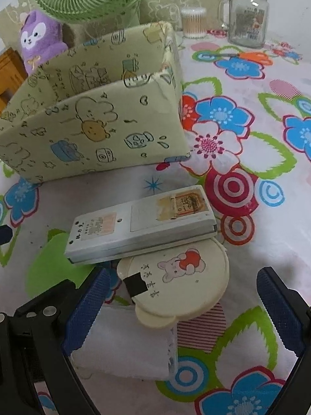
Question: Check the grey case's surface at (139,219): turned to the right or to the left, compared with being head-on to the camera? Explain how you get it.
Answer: Normal (right, down, forward): (-0.27, -0.69, -0.67)
Result: Left

